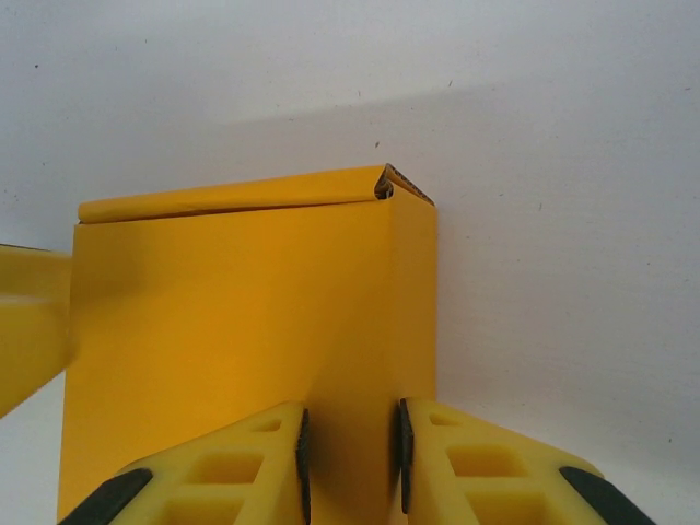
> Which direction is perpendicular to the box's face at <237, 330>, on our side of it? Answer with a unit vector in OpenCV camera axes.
x=-0.41, y=-0.07, z=-0.91
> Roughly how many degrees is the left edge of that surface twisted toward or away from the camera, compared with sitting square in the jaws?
23 degrees away
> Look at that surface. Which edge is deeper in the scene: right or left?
Left
